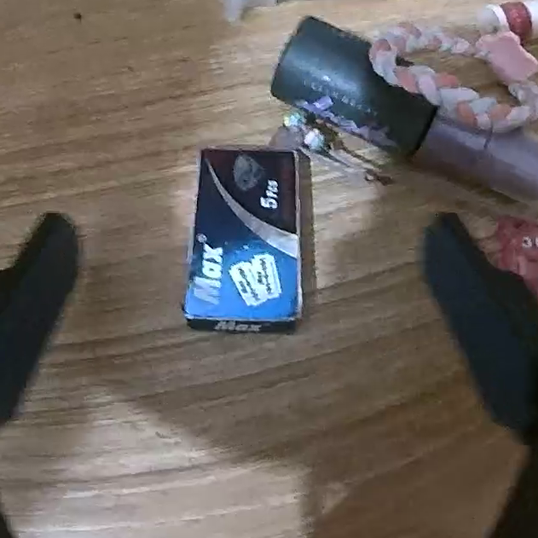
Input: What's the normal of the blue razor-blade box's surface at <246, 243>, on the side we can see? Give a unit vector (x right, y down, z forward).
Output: [0.01, -0.32, -0.95]
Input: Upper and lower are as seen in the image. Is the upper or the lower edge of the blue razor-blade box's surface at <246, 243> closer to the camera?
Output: lower
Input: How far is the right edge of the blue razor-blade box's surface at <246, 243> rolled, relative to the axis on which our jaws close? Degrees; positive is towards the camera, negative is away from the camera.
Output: 2
